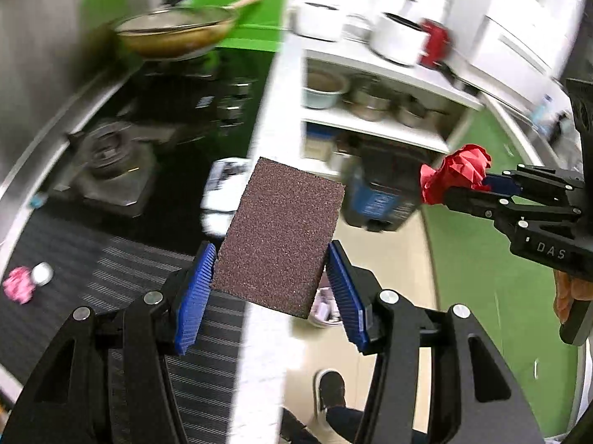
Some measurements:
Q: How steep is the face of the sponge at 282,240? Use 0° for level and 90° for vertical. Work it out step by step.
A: Normal (right, down, forward): [0.16, -0.29, -0.94]
Up: [0.18, -0.51, -0.84]
Result: 14 deg
